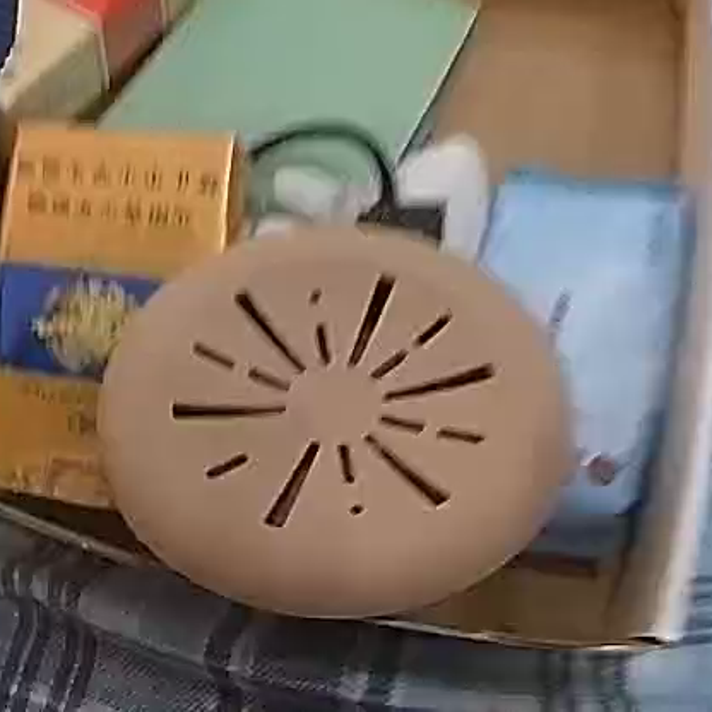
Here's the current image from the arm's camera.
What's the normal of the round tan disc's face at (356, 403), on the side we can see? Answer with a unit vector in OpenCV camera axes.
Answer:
x=-0.02, y=-0.39, z=-0.92
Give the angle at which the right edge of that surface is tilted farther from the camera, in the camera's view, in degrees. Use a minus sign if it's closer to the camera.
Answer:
-1
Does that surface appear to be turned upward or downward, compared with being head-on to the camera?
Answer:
upward
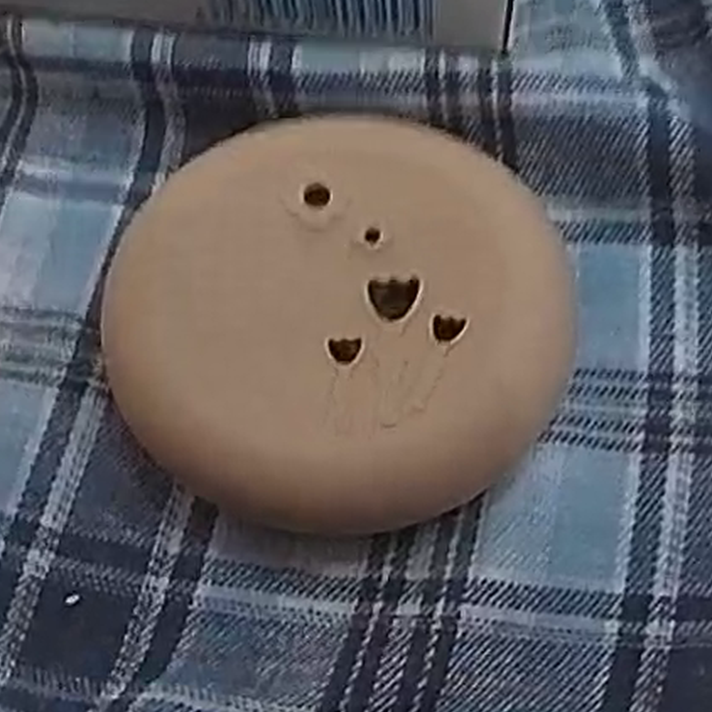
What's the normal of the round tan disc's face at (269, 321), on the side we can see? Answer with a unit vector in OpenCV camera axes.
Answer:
x=-0.06, y=-0.41, z=-0.91
